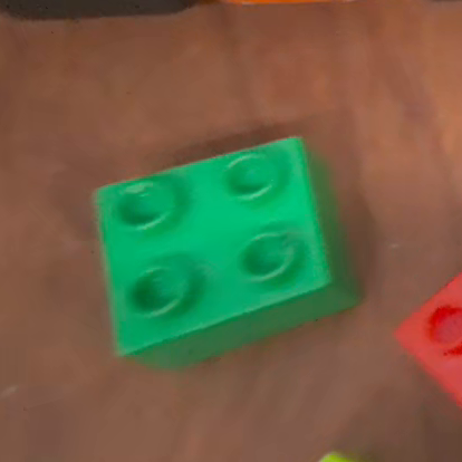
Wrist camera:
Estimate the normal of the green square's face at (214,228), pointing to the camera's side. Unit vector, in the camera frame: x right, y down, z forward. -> (-0.36, -0.26, -0.89)
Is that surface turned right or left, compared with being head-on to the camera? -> left
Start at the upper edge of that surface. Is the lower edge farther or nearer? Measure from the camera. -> nearer
